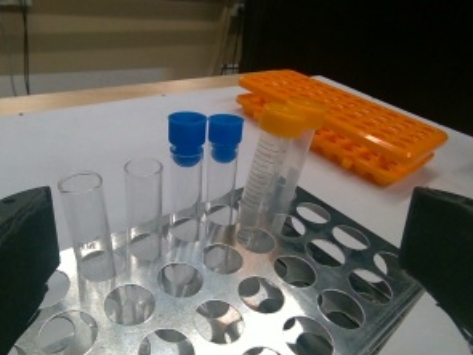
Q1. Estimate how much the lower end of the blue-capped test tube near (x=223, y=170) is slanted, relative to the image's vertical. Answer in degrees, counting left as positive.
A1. 2

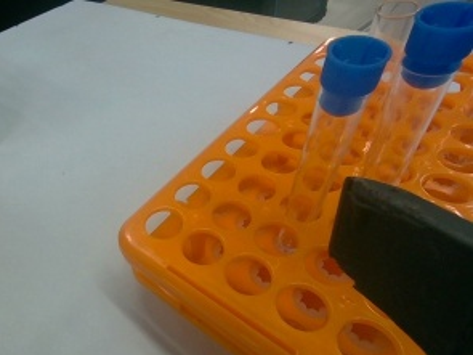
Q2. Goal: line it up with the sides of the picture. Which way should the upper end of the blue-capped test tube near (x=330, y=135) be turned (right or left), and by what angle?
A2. turn it 19 deg left

